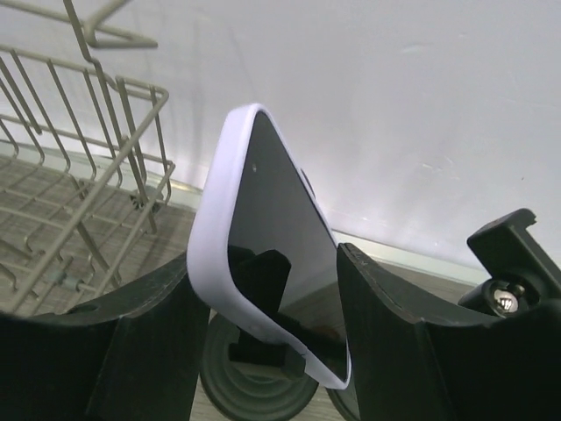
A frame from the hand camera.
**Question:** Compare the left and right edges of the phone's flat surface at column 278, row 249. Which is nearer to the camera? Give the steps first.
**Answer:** Normal (right, down, forward): [0.92, -0.14, -0.37]
Result: Left.

